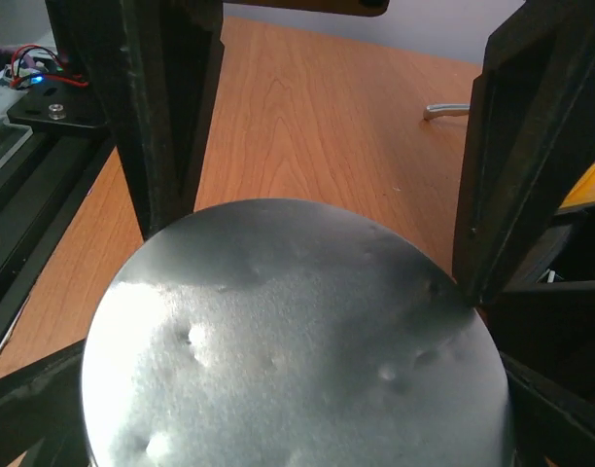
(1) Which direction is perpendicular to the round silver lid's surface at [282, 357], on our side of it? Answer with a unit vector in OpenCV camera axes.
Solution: x=0.17, y=-0.69, z=-0.70
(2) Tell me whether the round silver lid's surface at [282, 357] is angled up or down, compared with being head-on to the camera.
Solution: up
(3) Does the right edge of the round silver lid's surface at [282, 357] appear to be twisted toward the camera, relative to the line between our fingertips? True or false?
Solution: false
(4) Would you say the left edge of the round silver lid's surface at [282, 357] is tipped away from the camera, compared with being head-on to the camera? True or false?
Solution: false
